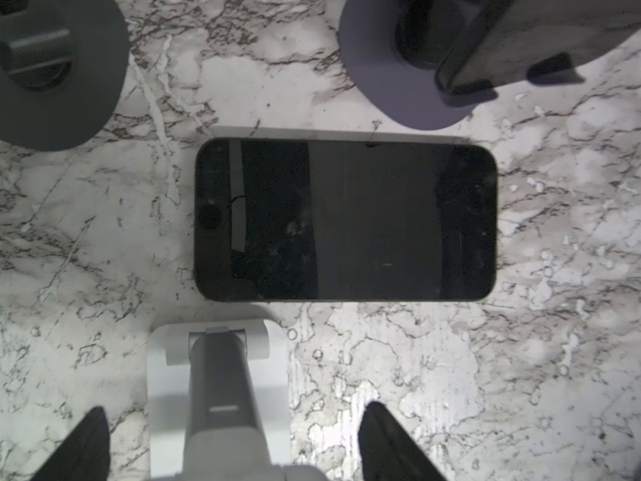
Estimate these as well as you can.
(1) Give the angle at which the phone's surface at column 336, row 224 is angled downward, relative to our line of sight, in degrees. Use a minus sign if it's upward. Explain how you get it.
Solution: Normal (right, down, forward): x=0.30, y=0.04, z=-0.95
Result: 0
